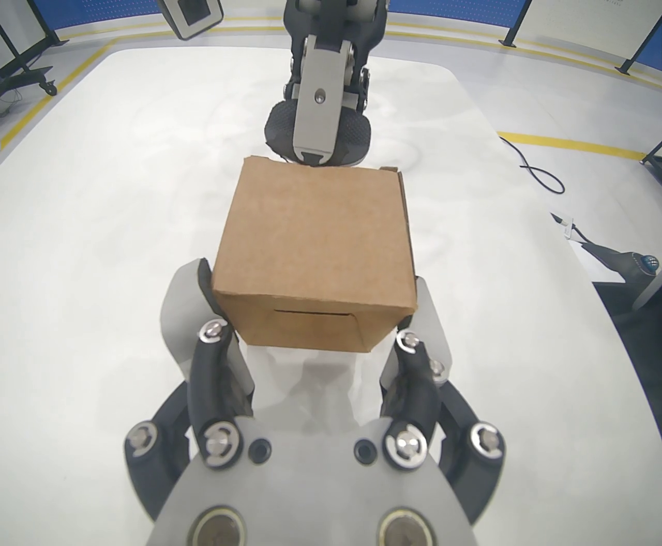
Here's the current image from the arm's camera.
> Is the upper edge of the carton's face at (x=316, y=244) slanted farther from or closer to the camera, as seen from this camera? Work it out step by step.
Normal (right, down, forward): (0.08, -0.55, -0.83)
Result: Farther.
